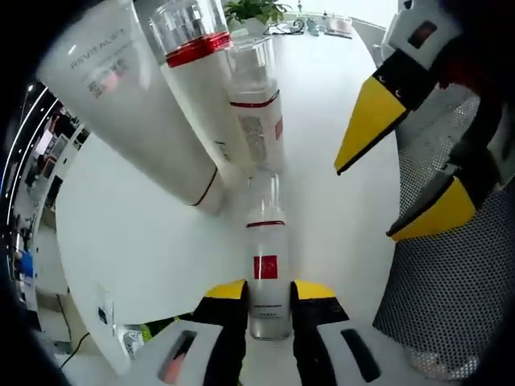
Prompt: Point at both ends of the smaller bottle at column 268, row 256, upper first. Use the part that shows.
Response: column 265, row 170 and column 270, row 340

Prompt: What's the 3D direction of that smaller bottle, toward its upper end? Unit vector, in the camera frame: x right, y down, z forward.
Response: x=0.00, y=-0.86, z=0.52

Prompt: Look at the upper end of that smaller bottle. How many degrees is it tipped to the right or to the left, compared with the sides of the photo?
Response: Left by 2 degrees

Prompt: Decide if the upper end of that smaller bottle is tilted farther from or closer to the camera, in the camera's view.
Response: Farther

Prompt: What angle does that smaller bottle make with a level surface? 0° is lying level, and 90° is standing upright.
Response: 3 degrees

